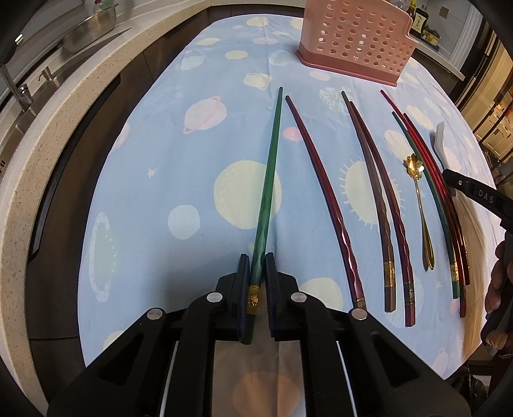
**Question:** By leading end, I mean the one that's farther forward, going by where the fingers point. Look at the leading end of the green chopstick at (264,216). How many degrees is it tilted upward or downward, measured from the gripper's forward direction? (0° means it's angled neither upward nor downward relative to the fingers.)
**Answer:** up by 52°

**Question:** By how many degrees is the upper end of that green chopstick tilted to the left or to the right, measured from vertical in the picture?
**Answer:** right by 8°

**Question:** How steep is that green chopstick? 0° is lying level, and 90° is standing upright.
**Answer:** 0°

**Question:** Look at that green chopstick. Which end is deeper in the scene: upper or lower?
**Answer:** upper

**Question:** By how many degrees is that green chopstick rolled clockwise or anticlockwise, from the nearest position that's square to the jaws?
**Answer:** clockwise by 10°

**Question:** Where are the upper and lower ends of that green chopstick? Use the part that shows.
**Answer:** (280,87) and (245,344)

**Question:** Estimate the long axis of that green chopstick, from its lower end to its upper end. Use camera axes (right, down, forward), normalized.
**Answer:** [0.14, -0.92, 0.38]

